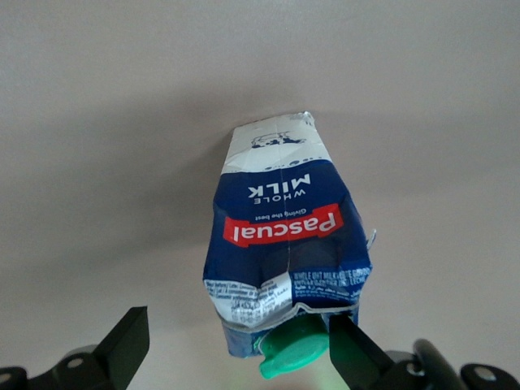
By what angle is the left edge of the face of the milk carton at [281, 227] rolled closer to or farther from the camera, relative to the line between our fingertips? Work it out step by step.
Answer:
Normal (right, down, forward): (-0.15, -0.85, -0.51)
Line between the fingertips: (1.00, -0.01, 0.00)
Result: 8° farther.
